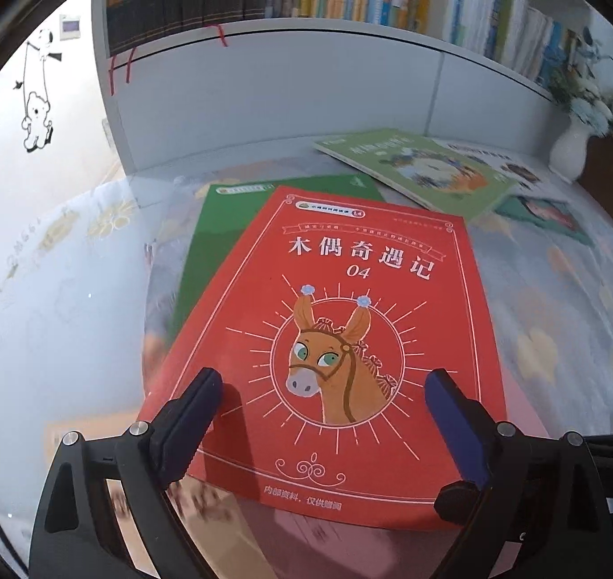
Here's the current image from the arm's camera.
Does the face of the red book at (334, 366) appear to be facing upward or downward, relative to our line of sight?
Up.
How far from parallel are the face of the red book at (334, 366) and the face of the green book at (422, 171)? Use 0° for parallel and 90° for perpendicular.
1 degree.
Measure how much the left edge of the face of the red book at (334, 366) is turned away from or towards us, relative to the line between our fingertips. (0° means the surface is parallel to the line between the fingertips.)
Away by 1 degree.
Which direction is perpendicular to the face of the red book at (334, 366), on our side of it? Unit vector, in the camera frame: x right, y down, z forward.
x=-0.04, y=-0.63, z=-0.77
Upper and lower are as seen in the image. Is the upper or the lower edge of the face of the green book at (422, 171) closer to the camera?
Lower.
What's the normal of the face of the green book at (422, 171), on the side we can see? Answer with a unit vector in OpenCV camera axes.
x=-0.06, y=-0.63, z=-0.78
